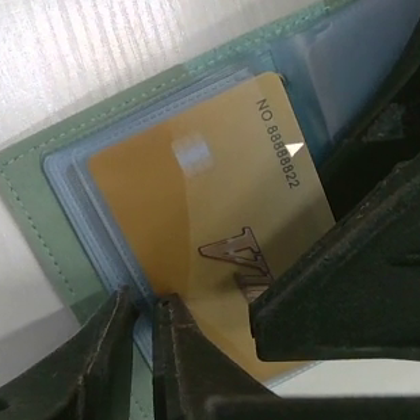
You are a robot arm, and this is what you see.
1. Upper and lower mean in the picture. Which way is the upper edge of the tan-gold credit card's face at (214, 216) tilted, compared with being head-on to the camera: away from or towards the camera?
towards the camera
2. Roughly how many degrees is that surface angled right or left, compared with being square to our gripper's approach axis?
right by 2 degrees
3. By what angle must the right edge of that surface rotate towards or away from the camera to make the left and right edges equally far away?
turn it towards the camera by 7 degrees
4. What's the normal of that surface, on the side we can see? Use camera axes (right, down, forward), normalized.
x=0.11, y=0.24, z=-0.97
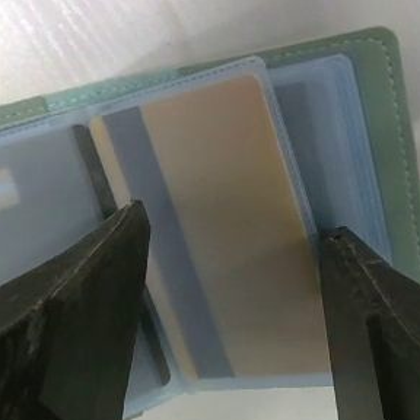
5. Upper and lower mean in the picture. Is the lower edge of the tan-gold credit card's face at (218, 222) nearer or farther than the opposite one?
farther
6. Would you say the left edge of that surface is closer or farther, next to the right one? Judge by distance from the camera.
farther
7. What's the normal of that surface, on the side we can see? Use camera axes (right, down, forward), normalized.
x=-0.33, y=0.34, z=-0.88
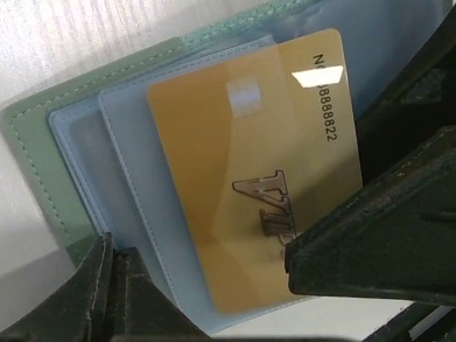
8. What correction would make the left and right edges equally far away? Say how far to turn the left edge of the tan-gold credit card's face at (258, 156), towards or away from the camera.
turn it away from the camera by 5 degrees
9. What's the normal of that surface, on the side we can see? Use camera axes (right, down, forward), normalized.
x=0.02, y=0.35, z=-0.94
